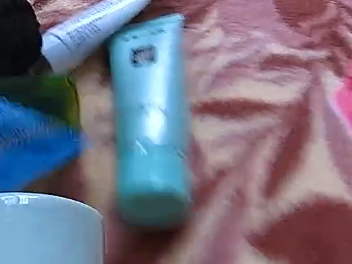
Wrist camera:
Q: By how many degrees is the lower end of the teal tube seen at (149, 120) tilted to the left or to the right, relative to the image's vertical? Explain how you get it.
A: Ends: lower (150, 227); upper (141, 15)
Result: 2° to the right
